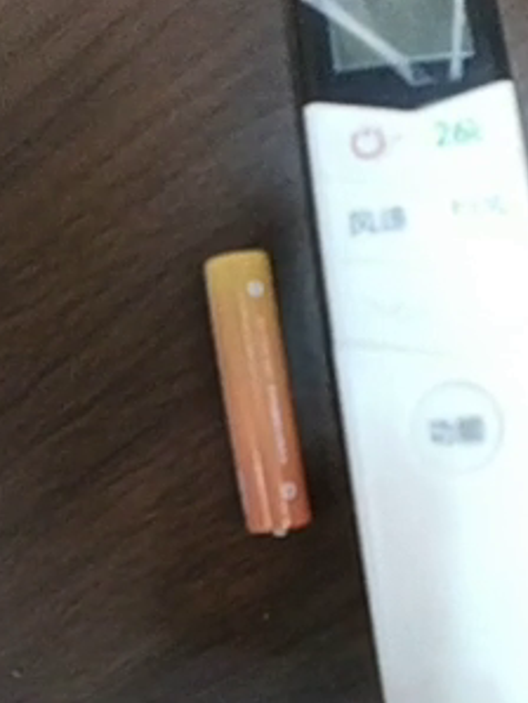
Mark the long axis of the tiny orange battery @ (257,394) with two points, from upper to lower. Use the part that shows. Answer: (234,253) and (282,536)
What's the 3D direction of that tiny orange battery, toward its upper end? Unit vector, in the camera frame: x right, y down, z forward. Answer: x=-0.17, y=-0.98, z=0.08
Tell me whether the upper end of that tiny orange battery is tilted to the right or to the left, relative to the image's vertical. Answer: Left.
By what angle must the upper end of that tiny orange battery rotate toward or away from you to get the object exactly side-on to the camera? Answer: Turn it toward me by 2 degrees.
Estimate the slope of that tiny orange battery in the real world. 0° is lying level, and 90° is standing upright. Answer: 1 degree.
